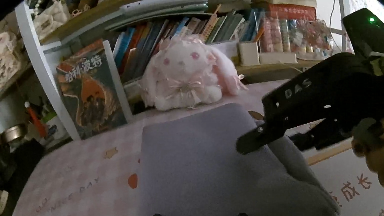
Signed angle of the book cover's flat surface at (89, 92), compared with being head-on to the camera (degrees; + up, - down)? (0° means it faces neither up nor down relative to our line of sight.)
-12
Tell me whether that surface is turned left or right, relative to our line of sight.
left
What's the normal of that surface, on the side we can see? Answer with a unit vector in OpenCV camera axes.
x=-0.08, y=0.23, z=-0.97
